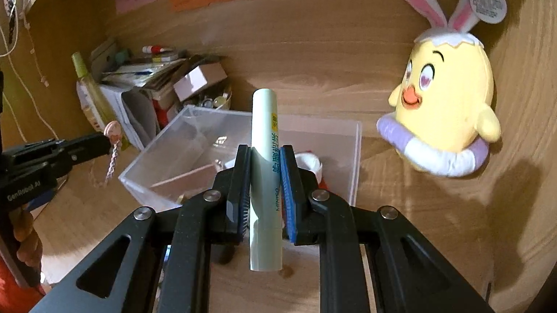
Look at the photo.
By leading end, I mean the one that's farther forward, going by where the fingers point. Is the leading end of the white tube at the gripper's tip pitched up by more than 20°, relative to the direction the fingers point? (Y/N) Y
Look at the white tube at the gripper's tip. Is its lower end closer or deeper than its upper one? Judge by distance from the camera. closer
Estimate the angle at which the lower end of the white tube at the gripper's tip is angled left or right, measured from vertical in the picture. left by 1°
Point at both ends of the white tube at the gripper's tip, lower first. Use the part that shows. (263, 271) and (265, 89)
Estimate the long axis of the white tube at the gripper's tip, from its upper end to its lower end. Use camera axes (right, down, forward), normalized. [0.02, 0.93, -0.36]
